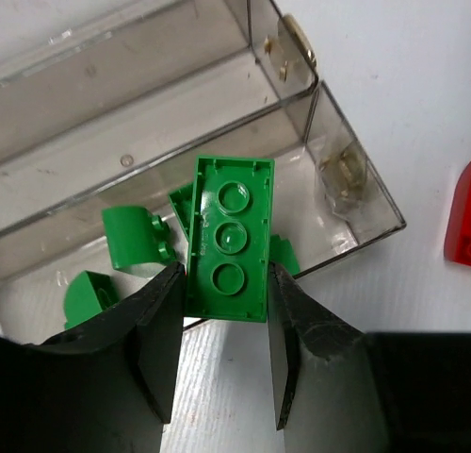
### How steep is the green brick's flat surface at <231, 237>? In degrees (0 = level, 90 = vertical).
4°

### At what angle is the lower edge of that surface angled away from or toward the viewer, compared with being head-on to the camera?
toward the viewer by 10°

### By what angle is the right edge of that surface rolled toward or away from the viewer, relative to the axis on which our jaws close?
away from the viewer by 1°

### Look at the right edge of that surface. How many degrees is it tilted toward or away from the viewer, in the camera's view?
toward the viewer by 1°

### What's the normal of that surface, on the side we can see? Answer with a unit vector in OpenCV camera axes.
[0.00, -0.20, -0.98]

